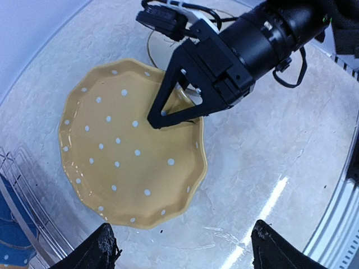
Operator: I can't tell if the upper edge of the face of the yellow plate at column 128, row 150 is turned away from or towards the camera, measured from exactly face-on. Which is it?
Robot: towards
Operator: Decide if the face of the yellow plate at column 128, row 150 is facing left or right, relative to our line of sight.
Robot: left
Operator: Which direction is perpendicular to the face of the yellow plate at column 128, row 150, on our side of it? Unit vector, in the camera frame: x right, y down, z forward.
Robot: [-0.21, 0.10, -0.97]
